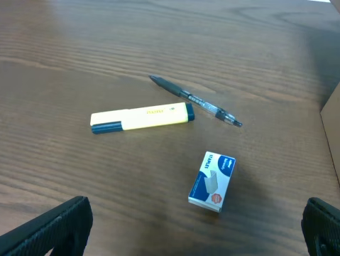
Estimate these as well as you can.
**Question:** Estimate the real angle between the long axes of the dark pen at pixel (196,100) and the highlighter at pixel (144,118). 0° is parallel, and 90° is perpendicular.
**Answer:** 48 deg.

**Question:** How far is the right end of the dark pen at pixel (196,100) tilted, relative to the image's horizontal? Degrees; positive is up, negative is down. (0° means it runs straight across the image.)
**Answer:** -28

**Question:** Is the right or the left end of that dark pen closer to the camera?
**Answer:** Right.

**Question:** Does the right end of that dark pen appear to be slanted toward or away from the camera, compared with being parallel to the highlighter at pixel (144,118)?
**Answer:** Toward.

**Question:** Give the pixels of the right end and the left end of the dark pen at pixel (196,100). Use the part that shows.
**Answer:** (242,124) and (149,75)

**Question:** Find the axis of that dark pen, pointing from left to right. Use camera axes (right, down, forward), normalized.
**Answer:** [0.77, 0.47, -0.44]

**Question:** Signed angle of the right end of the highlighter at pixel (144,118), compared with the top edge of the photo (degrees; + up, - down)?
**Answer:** 7

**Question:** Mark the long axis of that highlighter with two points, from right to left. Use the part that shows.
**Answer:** (193,111) and (90,125)

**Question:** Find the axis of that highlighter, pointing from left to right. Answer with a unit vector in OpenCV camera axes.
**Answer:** [0.99, -0.14, 0.04]

